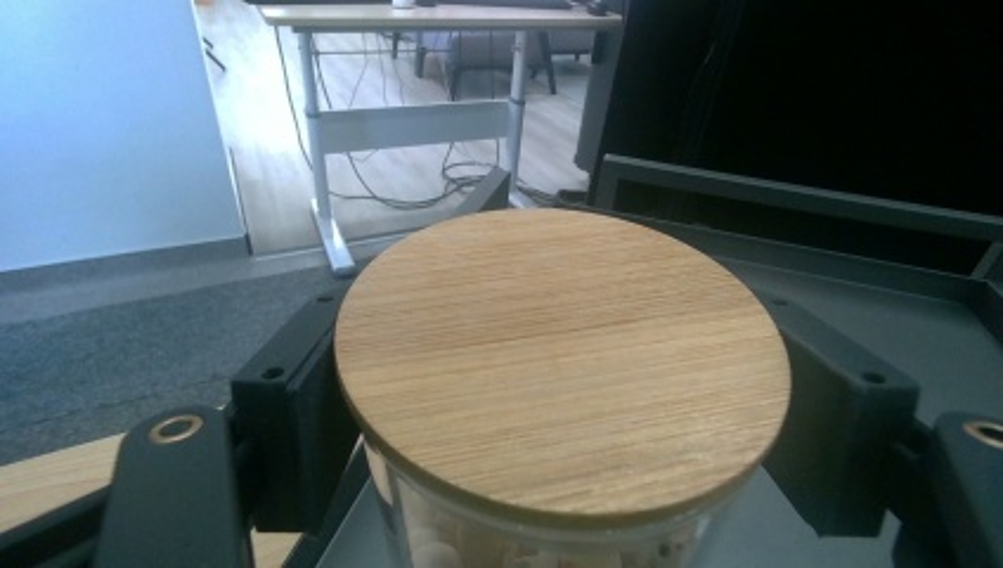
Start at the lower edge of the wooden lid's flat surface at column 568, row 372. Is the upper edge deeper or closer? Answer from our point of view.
Deeper
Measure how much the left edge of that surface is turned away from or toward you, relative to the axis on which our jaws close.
2° toward
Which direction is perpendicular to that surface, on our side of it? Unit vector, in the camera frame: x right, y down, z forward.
[0.03, -0.79, -0.62]
